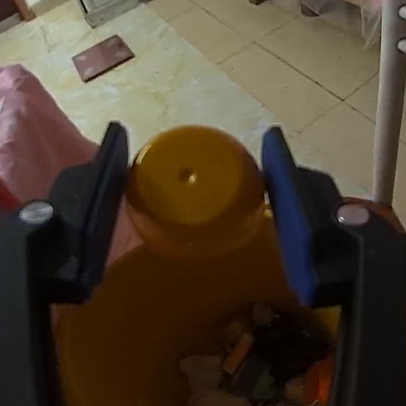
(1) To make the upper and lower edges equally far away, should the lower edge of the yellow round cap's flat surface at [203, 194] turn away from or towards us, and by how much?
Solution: Turn it 12° away from us
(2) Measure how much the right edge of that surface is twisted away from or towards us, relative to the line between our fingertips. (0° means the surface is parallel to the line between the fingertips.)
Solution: 6° towards
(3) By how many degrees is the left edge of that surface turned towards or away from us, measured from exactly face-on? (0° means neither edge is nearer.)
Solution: 4° away
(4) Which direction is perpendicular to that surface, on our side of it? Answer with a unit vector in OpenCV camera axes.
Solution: [-0.07, -0.19, -0.98]
